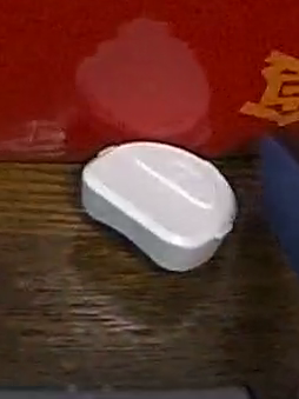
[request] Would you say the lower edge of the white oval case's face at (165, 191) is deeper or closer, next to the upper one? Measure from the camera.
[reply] closer
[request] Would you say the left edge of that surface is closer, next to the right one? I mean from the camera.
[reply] yes
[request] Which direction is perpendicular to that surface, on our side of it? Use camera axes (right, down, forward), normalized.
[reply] [0.29, -0.67, -0.68]
